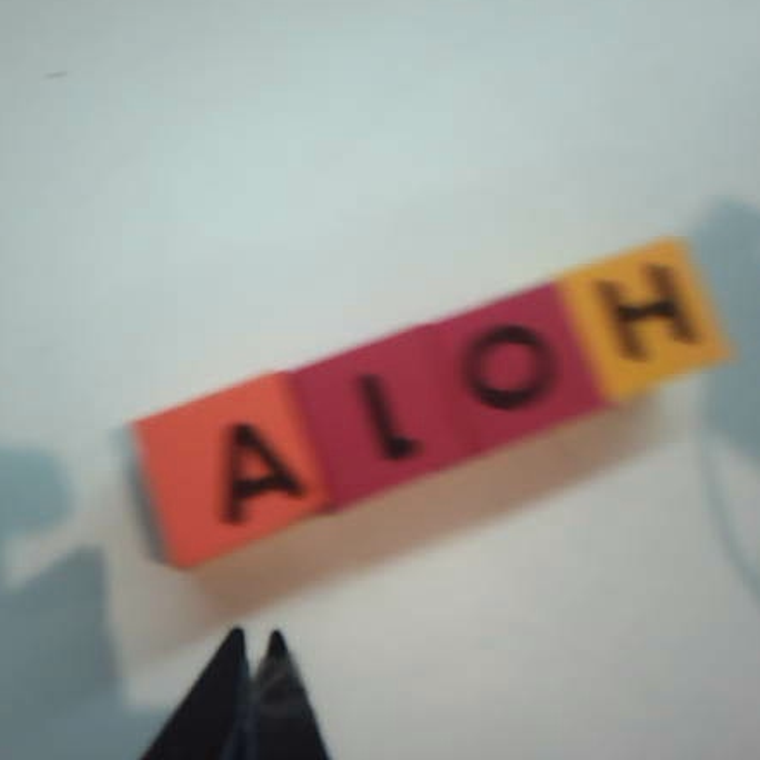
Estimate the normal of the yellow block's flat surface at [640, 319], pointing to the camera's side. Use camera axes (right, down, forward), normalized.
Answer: (0.11, -0.19, -0.97)
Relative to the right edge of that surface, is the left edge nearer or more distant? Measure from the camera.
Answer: nearer
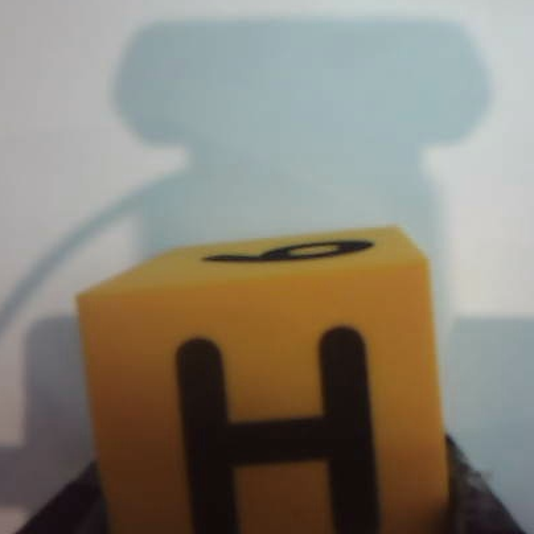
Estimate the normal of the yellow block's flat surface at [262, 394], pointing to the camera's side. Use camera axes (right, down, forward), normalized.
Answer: (-0.17, 0.19, -0.97)
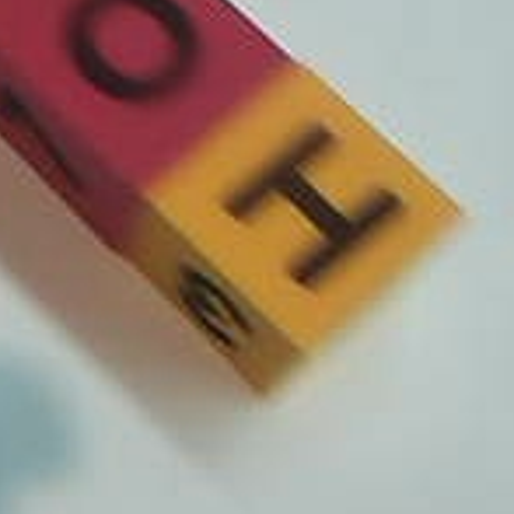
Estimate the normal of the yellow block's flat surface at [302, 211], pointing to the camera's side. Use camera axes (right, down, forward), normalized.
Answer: (0.17, -0.23, -0.96)
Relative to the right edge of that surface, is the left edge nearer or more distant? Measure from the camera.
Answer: nearer
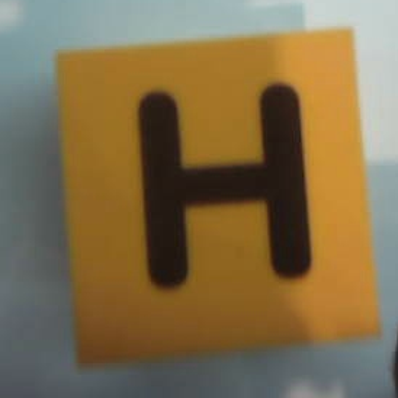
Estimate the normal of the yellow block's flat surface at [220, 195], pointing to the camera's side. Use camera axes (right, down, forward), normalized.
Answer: (0.01, 0.13, -0.99)
